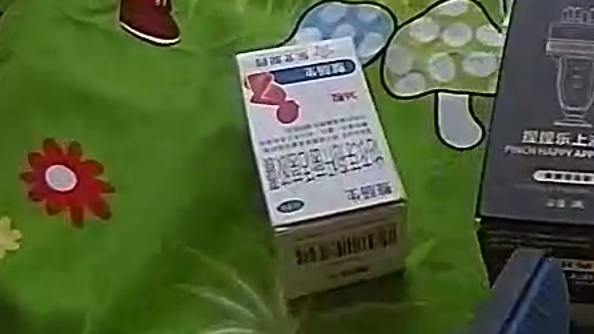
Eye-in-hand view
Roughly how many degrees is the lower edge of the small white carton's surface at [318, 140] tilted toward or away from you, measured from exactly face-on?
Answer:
Toward by 39 deg.
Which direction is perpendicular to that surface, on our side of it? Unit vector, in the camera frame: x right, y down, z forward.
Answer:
(-0.06, -0.60, -0.80)
